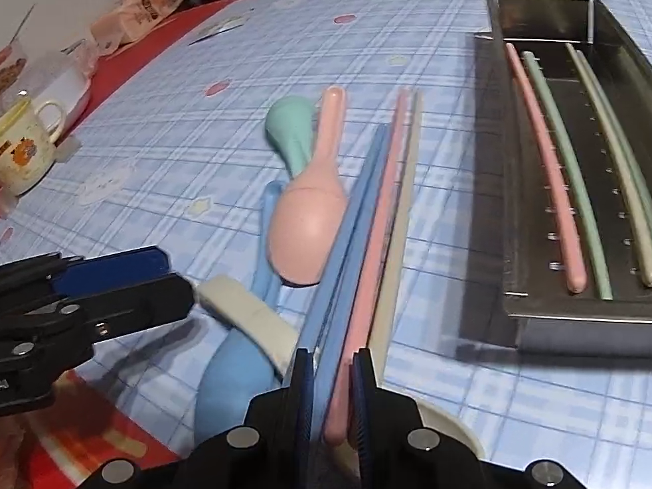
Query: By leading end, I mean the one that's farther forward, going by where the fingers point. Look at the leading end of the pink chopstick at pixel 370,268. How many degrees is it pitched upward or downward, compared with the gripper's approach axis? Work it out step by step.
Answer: Ends: upper 405,89; lower 330,445
Axis, lower to upper (right, down, forward): x=0.23, y=-0.72, z=0.65
Fingers: x=0.01, y=-0.23, z=0.97
Result: 35° upward
